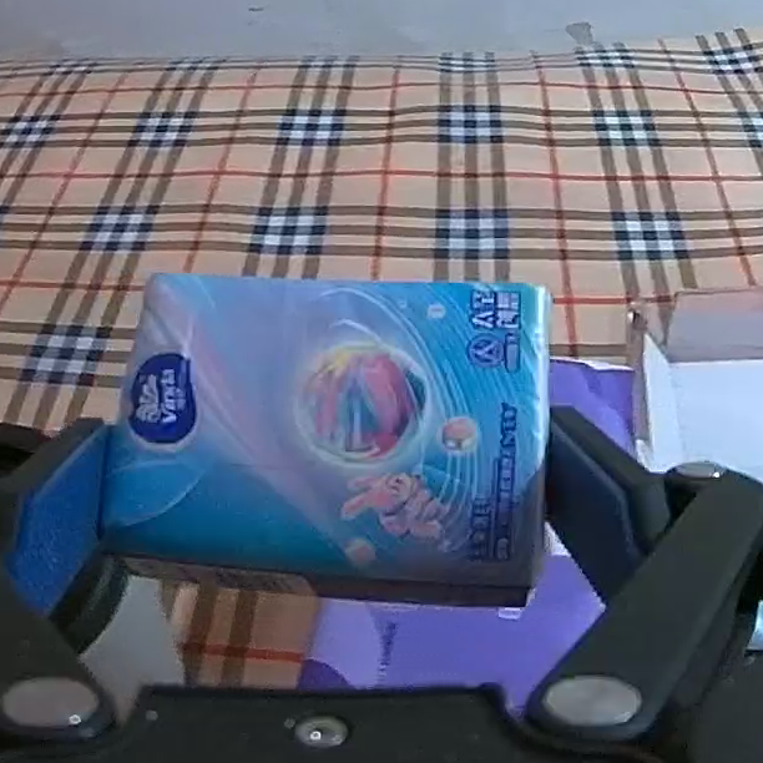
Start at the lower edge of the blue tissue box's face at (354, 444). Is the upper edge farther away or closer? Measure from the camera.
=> farther away
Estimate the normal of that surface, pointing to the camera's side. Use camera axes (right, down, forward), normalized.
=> (-0.07, -0.35, -0.93)
